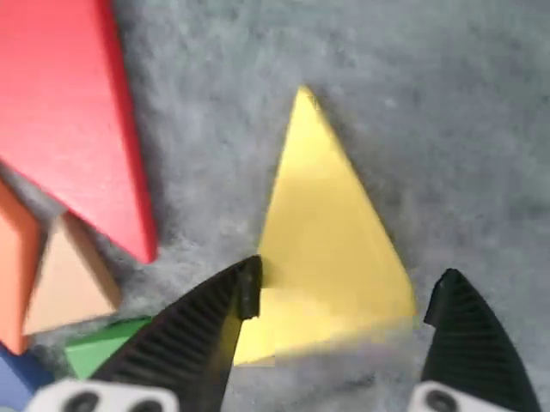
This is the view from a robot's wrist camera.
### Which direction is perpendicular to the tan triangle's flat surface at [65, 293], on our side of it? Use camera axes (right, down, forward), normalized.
(-0.02, 0.39, -0.92)

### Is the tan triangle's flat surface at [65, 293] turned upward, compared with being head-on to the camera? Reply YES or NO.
NO

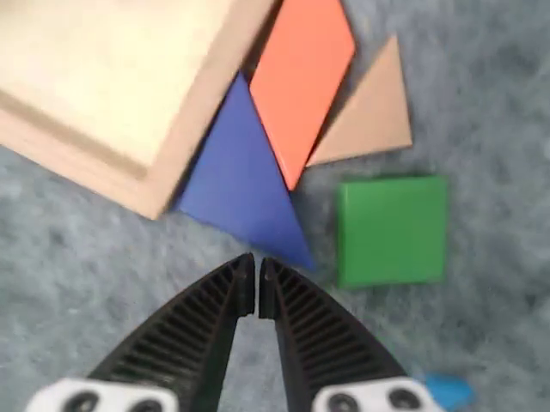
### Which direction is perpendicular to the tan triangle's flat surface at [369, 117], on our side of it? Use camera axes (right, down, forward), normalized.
(0.00, 0.17, -0.99)

